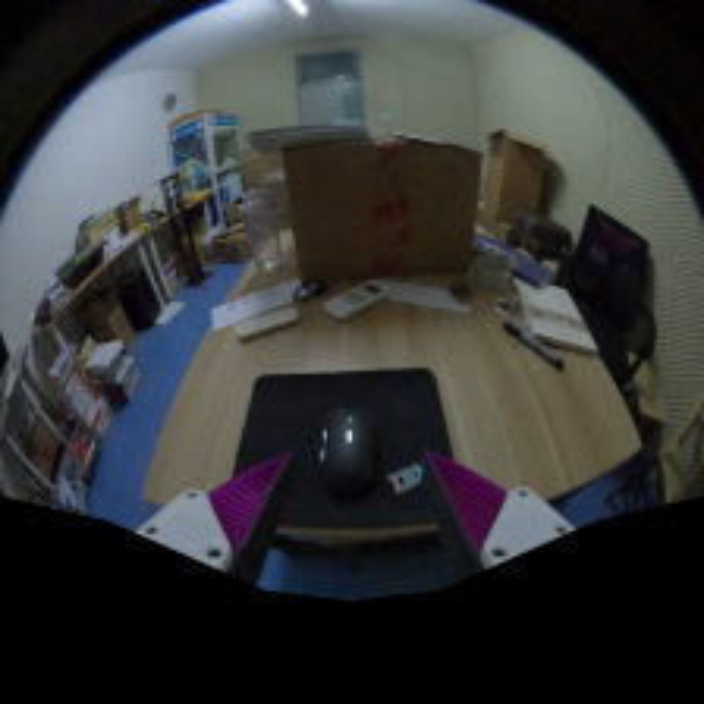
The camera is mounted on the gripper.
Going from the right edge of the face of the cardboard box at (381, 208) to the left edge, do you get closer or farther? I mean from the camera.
Closer.

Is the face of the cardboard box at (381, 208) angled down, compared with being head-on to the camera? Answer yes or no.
Yes.

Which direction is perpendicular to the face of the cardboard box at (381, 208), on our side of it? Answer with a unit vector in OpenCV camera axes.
(0.11, 0.67, -0.73)

